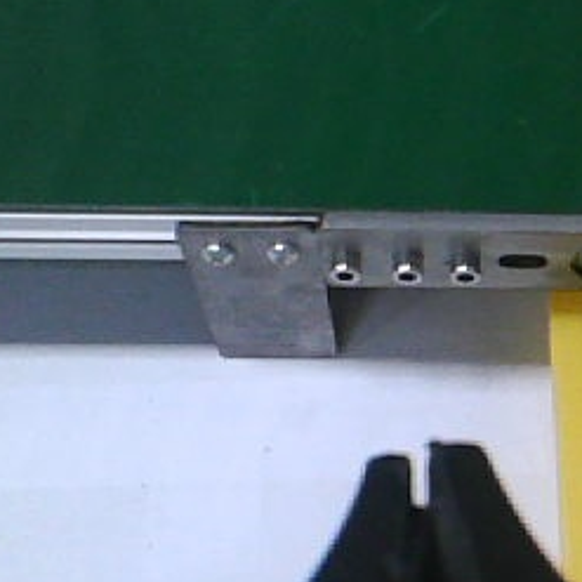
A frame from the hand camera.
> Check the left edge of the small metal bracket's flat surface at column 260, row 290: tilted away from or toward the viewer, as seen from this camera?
away from the viewer
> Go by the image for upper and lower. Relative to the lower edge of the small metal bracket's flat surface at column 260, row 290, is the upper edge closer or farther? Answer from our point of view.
closer
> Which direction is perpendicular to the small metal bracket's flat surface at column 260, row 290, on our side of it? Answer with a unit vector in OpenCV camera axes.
[-0.08, 0.88, -0.47]
